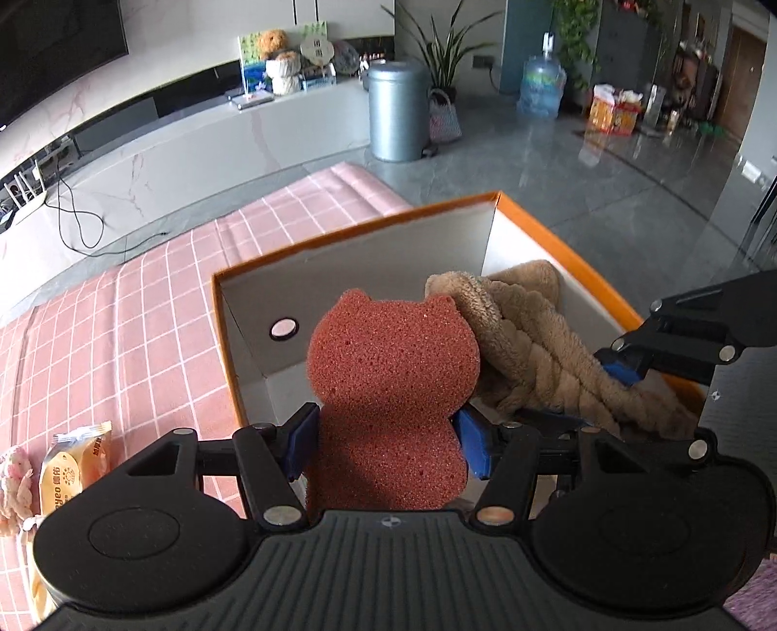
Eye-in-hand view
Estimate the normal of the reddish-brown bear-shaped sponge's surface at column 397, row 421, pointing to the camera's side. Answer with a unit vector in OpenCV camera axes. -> x=-0.06, y=-0.14, z=-0.99
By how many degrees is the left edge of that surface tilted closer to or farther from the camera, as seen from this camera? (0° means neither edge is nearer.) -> Farther by 2°
